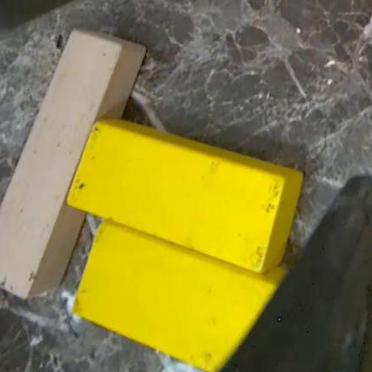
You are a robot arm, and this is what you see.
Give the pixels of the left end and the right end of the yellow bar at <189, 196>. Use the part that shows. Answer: <79, 151> and <290, 237>
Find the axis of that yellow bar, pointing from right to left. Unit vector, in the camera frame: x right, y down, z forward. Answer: x=-0.75, y=-0.35, z=0.56
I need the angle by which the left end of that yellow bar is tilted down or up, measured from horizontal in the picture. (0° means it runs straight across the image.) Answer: 22 degrees up
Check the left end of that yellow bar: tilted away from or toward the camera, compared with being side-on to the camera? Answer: Away from the camera
